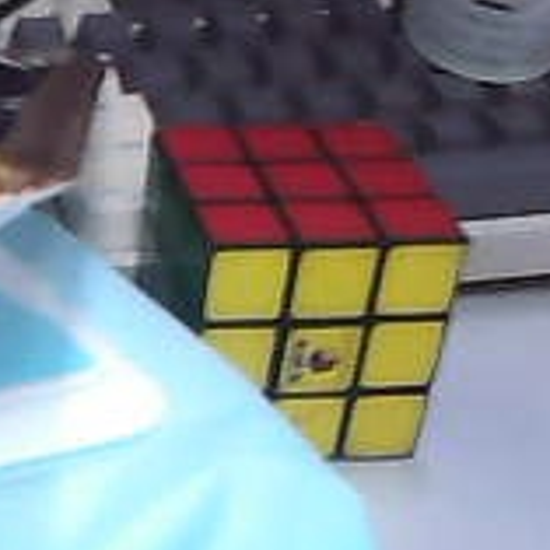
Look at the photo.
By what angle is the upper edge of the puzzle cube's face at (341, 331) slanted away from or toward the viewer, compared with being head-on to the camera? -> 31° toward the viewer
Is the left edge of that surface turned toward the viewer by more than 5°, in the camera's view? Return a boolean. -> True
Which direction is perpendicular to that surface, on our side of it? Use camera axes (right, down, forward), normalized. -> [0.17, 0.48, -0.86]
